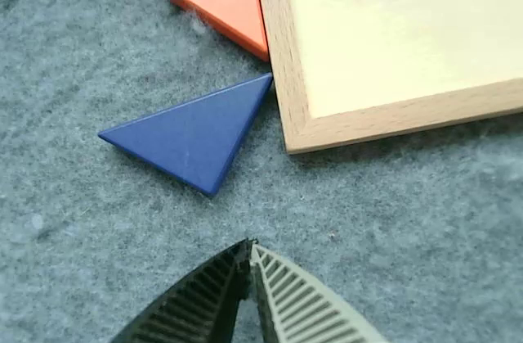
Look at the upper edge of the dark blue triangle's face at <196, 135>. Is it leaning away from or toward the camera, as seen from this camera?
Away.
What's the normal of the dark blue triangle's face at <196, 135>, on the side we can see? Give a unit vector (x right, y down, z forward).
x=-0.06, y=-0.12, z=-0.99
